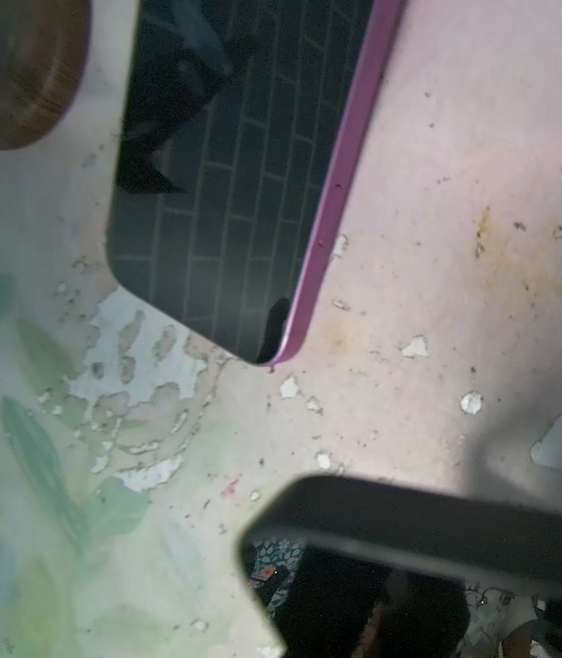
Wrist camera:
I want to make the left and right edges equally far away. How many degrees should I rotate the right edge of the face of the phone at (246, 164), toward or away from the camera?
turn it 47 deg away from the camera
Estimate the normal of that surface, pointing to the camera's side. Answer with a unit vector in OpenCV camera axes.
[-0.70, 0.16, -0.70]
